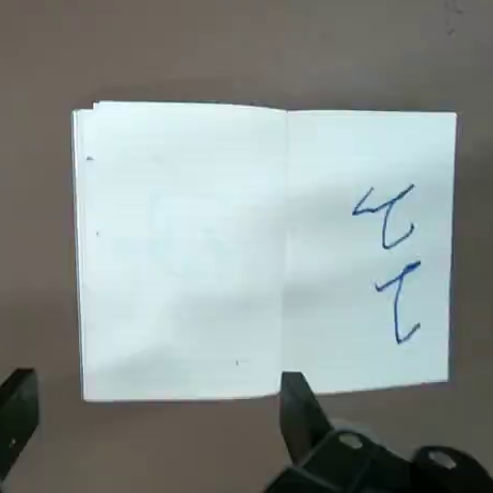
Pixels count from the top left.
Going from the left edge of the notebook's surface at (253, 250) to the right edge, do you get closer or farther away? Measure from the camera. Farther away
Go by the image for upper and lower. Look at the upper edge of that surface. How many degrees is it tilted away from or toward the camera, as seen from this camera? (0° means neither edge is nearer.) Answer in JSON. {"direction": "toward", "degrees": 7}
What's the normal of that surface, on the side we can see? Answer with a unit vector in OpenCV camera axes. [0.23, 0.10, -0.97]
